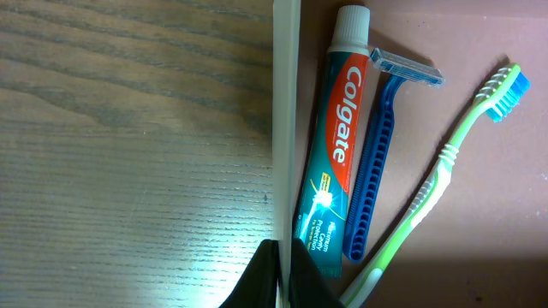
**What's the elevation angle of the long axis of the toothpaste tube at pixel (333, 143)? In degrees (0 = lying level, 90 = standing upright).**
2 degrees.

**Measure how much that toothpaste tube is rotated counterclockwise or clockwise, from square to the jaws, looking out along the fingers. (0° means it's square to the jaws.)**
8 degrees clockwise.

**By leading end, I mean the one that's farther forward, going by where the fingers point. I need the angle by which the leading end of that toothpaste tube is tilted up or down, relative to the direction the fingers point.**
69 degrees up.

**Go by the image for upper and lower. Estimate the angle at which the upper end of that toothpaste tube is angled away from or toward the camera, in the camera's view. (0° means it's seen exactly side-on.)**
1 degree toward.

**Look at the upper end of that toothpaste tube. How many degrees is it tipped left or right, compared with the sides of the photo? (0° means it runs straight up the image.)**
9 degrees right.

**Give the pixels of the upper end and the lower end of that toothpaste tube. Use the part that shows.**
(355, 5) and (311, 273)

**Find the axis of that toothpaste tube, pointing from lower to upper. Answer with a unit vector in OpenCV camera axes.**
(0.14, -0.99, -0.09)

